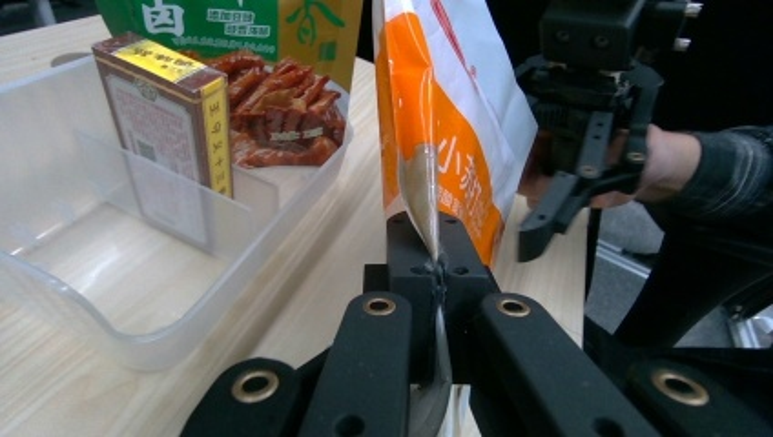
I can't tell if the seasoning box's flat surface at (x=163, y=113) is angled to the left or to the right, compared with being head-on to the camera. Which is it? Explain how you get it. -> Normal (right, down, forward): x=-0.36, y=0.63, z=-0.69
Result: To the left
